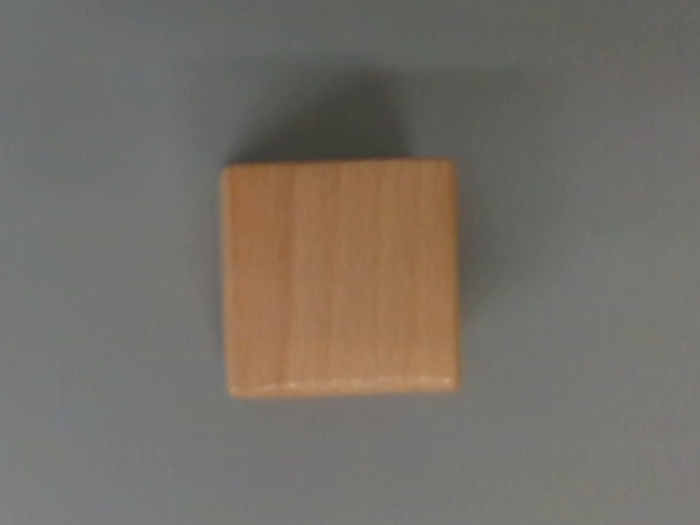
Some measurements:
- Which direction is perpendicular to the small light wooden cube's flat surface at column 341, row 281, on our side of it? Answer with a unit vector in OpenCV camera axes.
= [0.12, 0.08, -0.99]
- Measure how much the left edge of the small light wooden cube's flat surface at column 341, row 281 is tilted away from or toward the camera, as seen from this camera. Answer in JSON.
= {"direction": "toward", "degrees": 7}
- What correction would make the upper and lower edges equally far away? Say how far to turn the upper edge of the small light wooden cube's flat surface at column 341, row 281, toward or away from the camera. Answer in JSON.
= {"turn": "away", "degrees": 6}
